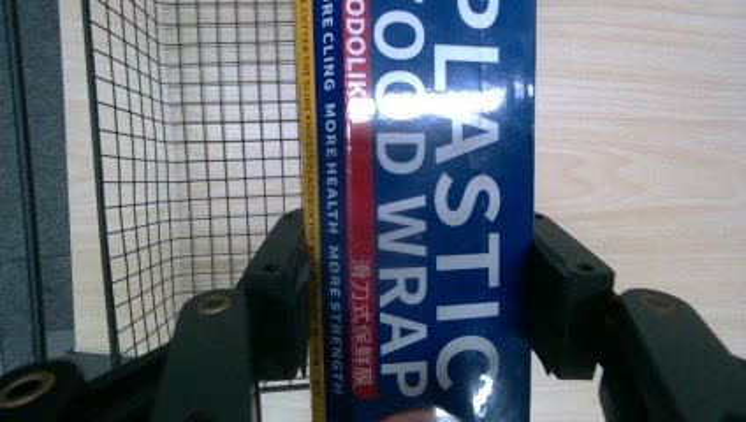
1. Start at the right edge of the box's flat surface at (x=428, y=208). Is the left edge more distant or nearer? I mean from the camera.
nearer
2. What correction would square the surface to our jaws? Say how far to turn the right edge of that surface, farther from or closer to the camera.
turn it 8 deg closer to the camera
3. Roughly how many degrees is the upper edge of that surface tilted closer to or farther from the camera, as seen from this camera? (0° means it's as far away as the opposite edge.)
2 deg closer
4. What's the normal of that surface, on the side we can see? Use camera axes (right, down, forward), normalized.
[0.13, 0.05, -0.99]
